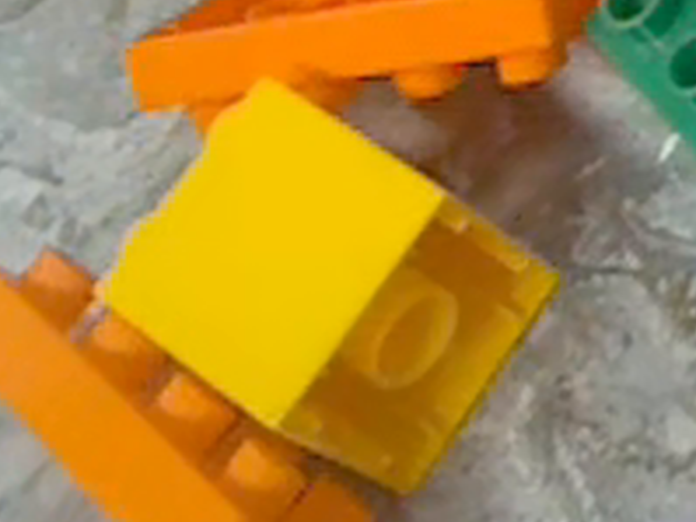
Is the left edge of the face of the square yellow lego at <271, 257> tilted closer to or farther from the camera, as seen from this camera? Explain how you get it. Normal (right, down, forward): [-0.53, -0.36, -0.77]
Result: farther
